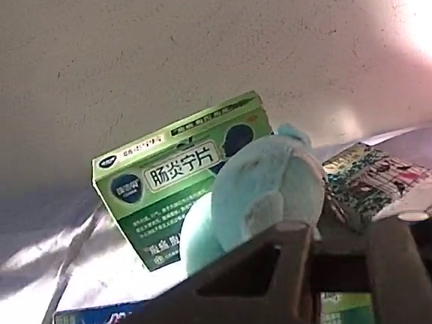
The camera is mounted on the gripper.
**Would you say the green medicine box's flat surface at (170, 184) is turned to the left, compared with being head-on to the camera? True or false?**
False.

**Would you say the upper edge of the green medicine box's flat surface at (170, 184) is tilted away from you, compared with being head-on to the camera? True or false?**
False.

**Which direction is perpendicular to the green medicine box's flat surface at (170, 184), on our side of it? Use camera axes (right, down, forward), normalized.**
(0.20, 0.49, -0.85)

